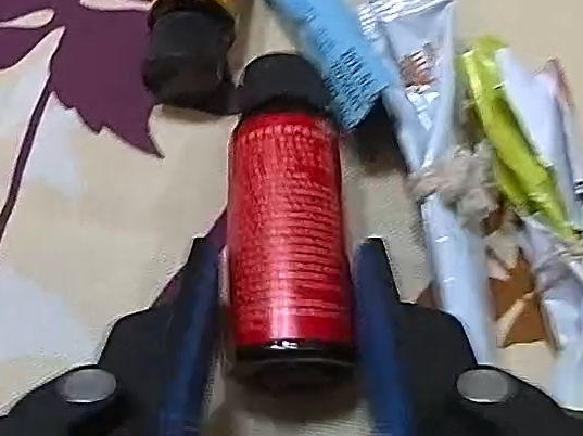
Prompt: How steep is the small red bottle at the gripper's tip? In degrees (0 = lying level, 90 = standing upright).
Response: 1°

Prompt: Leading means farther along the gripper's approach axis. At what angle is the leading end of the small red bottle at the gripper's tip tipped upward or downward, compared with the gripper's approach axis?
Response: 33° upward

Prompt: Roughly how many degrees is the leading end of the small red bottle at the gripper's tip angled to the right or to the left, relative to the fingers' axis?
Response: 3° to the left

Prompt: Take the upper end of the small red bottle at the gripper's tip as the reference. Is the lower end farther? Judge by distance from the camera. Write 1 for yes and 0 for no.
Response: 0

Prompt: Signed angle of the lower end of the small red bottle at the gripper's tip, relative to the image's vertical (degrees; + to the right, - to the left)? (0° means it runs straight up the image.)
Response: 3

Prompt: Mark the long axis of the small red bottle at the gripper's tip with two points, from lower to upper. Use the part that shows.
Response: [295, 391] and [278, 53]

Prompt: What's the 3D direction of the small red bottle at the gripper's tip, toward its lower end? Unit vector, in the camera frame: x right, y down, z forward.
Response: x=0.05, y=0.85, z=-0.52

